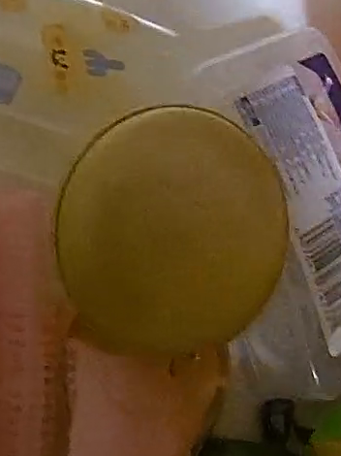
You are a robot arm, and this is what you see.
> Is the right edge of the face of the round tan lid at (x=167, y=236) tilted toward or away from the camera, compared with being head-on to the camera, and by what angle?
20° away.
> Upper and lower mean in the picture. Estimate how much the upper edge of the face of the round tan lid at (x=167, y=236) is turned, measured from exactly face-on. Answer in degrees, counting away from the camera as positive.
1
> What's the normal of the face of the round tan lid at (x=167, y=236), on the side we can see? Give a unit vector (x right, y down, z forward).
[0.34, -0.03, -0.94]
